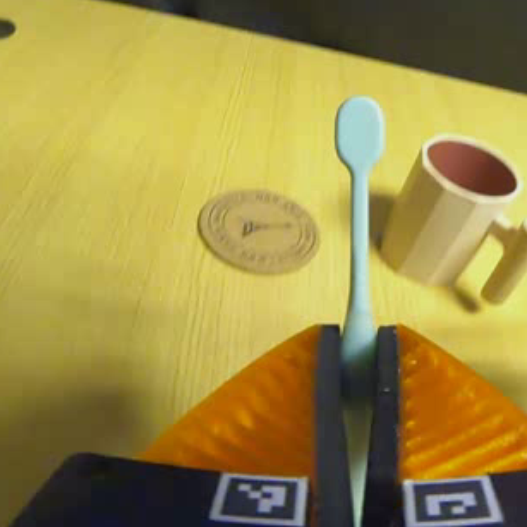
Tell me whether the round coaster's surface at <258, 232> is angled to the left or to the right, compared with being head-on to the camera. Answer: Right
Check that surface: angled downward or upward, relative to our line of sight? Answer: Up
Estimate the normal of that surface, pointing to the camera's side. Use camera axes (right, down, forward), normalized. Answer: (0.19, -0.60, -0.78)
